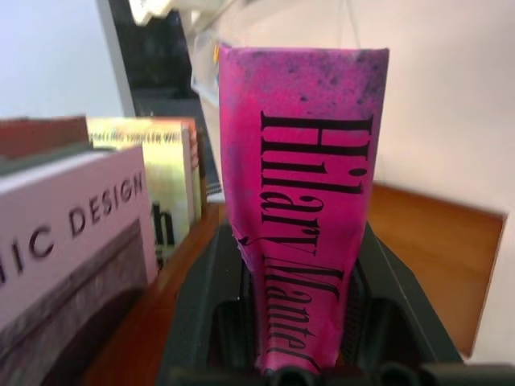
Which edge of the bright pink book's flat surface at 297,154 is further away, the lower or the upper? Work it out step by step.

Normal (right, down, forward): (-0.12, 0.32, -0.94)
Result: The lower edge

